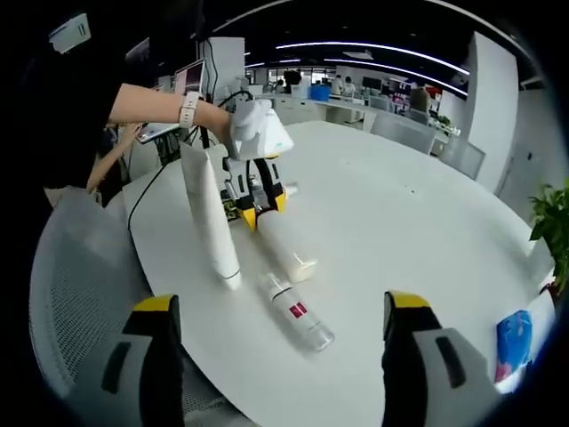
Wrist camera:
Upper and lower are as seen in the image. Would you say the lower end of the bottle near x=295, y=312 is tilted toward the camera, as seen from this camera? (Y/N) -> Y
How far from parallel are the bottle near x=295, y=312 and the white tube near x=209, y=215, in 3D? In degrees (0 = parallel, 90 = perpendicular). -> 86°
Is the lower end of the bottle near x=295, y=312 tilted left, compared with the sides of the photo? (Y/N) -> N
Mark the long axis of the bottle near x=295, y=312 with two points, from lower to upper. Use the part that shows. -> x=324, y=347 and x=267, y=274
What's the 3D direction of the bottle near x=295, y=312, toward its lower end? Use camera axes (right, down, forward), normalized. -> (0.55, 0.53, -0.65)
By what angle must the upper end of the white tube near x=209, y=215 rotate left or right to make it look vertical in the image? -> turn it 18° right
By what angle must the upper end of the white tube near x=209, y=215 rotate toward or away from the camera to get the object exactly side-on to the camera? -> turn it 39° away from the camera
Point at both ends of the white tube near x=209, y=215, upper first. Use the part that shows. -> x=189, y=141 and x=237, y=287
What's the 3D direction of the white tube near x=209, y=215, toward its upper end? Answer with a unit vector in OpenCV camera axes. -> (-0.04, -0.81, -0.58)
